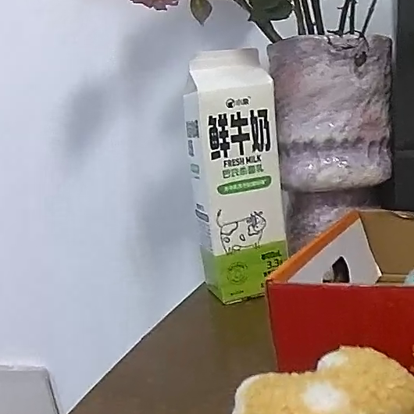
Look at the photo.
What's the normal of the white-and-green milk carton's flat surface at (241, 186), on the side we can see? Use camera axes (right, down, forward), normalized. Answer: (0.21, 0.11, -0.97)
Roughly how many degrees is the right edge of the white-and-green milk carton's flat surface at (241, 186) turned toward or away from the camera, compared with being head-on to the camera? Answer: Away from the camera by 16°
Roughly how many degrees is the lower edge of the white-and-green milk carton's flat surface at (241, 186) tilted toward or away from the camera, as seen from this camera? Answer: Away from the camera by 5°
